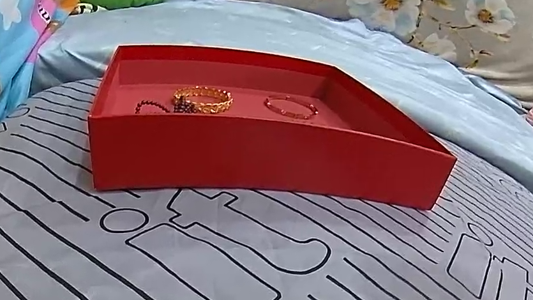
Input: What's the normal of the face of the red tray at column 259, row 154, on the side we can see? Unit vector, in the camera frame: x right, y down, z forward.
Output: (0.23, 0.47, -0.85)
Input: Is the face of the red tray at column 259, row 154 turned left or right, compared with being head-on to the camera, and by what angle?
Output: 14° right
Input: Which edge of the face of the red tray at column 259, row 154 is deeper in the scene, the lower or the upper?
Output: The lower edge
